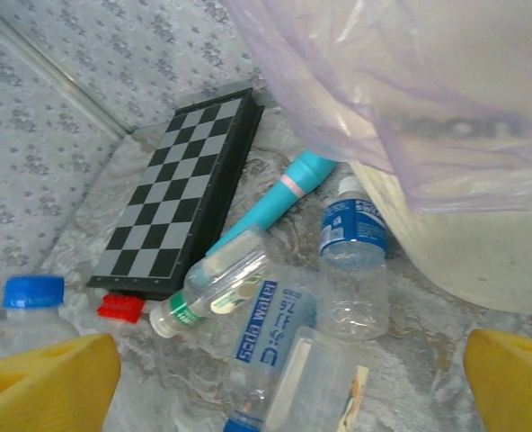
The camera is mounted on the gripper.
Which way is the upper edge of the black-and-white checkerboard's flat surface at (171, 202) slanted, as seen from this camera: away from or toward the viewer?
away
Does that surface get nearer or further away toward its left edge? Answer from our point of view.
further away
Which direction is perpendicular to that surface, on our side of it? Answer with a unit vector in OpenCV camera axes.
[-0.49, -0.52, -0.70]
